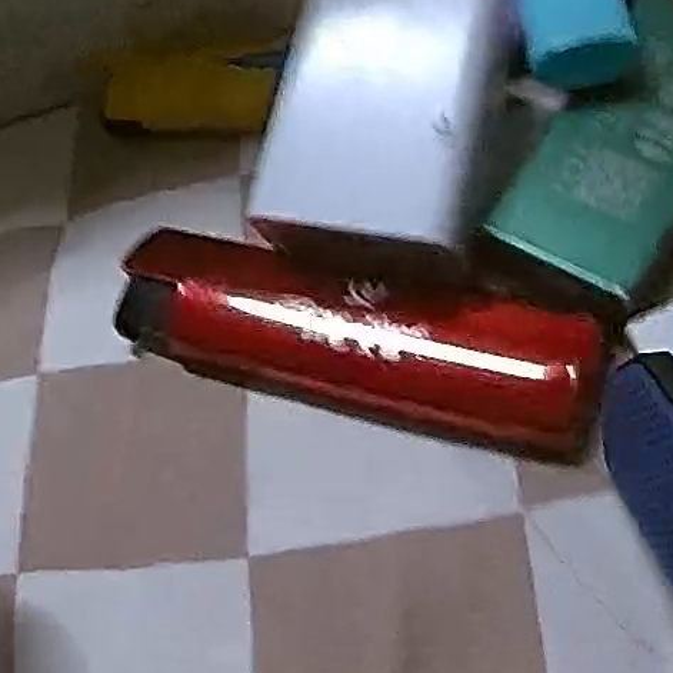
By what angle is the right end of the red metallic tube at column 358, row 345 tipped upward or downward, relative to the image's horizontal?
14 degrees downward.
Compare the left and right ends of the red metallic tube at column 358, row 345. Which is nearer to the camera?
The right end.
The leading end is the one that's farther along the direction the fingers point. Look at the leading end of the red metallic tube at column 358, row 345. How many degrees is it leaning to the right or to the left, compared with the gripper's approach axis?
57 degrees to the left.
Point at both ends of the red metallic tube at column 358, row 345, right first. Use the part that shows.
column 598, row 398 and column 119, row 280
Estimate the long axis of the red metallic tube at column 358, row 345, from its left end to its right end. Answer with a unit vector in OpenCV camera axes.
(0.89, 0.23, -0.39)
